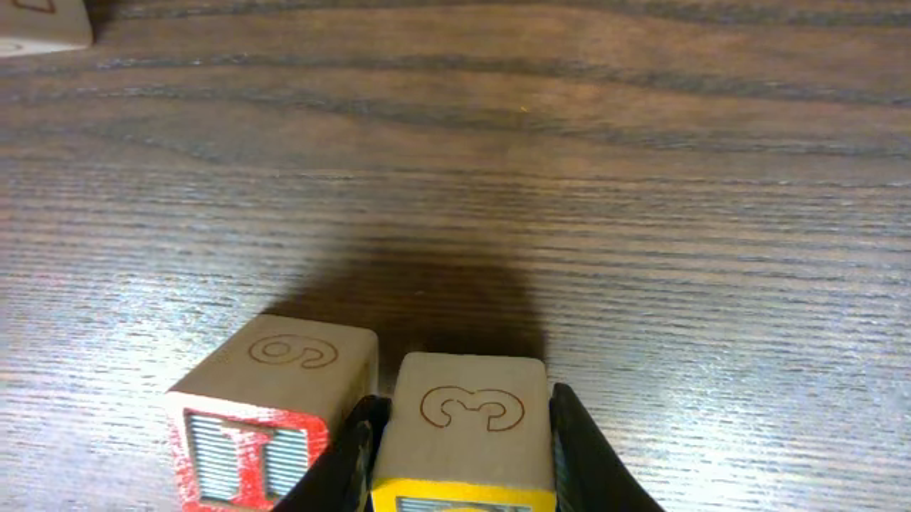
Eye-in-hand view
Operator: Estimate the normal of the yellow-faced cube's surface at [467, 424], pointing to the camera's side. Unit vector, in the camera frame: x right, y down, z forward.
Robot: x=-0.01, y=-0.83, z=-0.56
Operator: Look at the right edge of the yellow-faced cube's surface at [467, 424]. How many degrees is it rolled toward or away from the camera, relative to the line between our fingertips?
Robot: toward by 1 degree
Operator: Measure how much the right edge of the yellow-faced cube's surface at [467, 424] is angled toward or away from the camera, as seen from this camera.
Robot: 0 degrees
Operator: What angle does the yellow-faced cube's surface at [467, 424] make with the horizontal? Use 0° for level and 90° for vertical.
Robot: 75 degrees
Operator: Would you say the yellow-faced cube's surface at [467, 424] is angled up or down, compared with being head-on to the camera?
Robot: up
